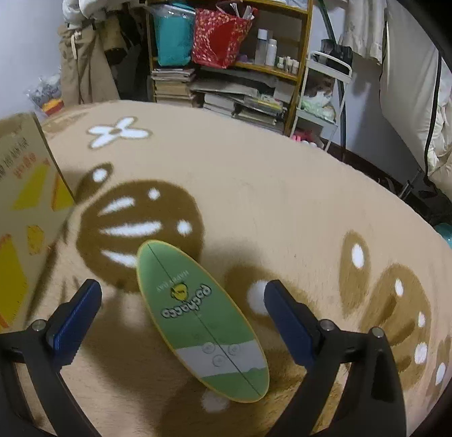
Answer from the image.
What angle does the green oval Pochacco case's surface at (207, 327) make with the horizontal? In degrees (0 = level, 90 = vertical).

2 degrees

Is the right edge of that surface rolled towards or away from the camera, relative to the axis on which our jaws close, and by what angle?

Away by 1 degree

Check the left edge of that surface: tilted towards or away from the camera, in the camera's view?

Towards

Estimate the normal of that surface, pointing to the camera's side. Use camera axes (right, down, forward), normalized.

x=0.20, y=-0.58, z=-0.79

